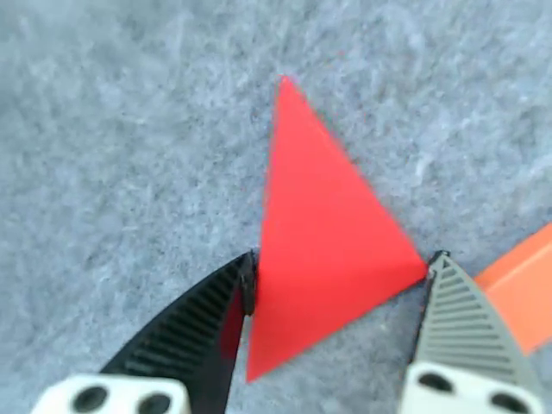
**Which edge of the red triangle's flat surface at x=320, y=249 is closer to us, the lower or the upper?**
The upper edge

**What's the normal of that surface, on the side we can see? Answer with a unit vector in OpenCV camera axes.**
x=-0.09, y=0.37, z=-0.92

